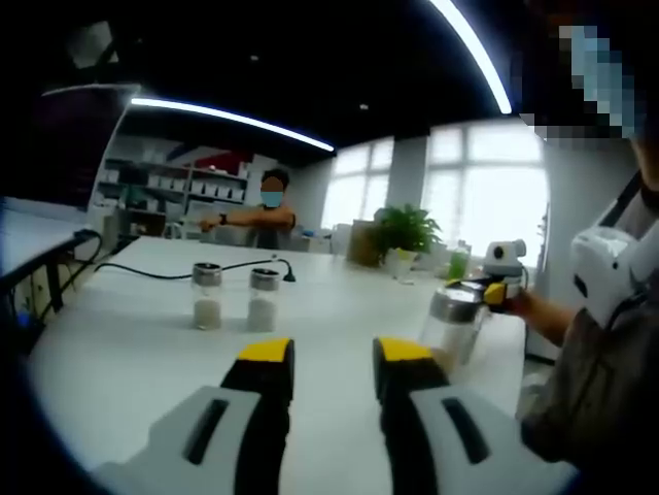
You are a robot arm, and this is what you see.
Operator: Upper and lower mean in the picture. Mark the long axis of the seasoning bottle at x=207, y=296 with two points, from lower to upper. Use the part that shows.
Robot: x=207, y=329 and x=208, y=263
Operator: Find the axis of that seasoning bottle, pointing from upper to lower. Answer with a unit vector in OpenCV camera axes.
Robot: [-0.18, 0.98, 0.09]
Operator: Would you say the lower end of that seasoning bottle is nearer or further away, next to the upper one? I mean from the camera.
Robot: further away
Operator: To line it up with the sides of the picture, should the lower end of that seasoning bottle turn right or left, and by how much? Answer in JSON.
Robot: {"turn": "right", "degrees": 1}
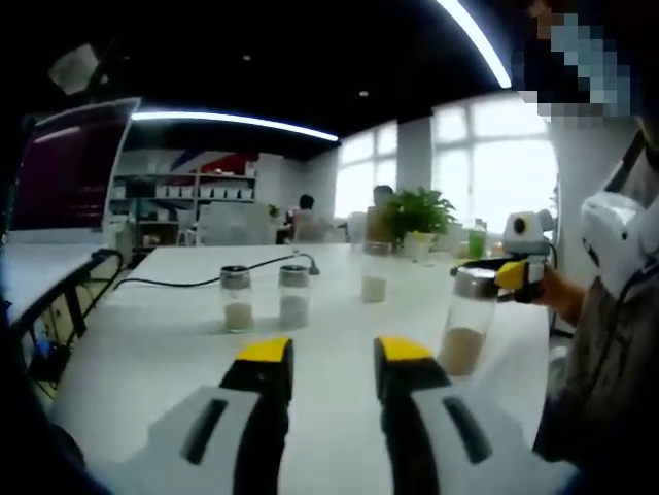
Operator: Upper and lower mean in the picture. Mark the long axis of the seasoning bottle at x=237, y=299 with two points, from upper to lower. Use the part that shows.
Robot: x=235, y=266 and x=241, y=332
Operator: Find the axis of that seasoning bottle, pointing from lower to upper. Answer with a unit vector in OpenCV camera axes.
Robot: [0.06, -0.99, -0.15]
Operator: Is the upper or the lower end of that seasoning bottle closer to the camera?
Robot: the upper end
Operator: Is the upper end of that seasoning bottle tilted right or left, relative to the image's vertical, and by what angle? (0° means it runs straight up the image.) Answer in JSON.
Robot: {"direction": "left", "degrees": 5}
